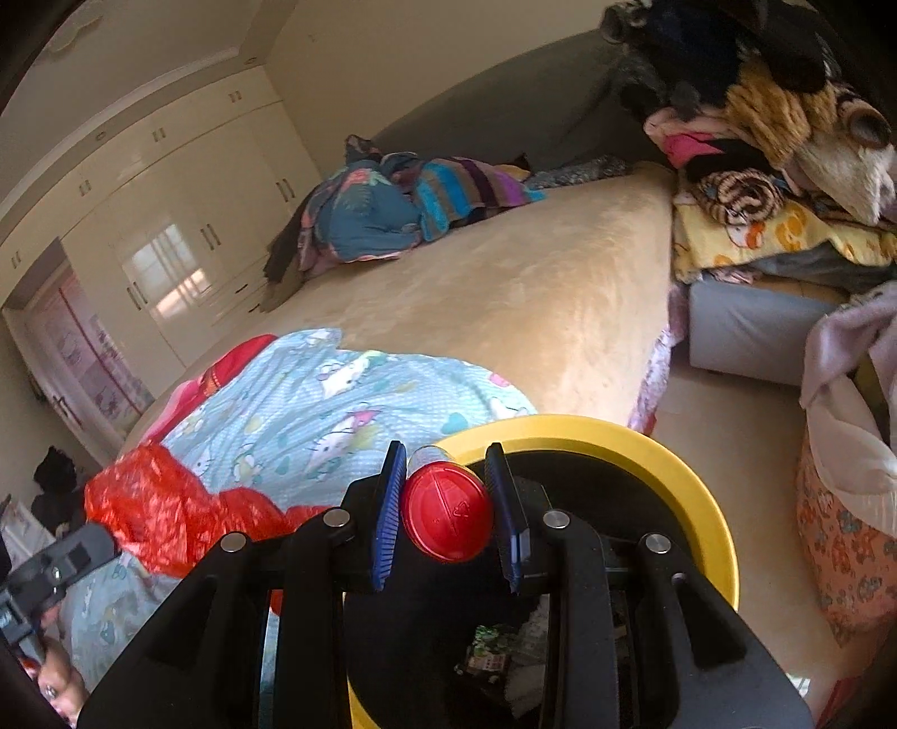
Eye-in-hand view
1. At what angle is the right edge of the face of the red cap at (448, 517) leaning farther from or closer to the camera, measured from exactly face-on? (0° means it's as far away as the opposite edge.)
Farther by 11°
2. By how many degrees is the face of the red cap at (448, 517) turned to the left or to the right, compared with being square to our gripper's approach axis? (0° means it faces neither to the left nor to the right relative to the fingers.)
Right by 11°
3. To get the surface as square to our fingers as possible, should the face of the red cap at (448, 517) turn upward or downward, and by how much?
Turn it down by 29°
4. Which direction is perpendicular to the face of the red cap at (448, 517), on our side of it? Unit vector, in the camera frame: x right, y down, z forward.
x=0.18, y=-0.25, z=-0.95
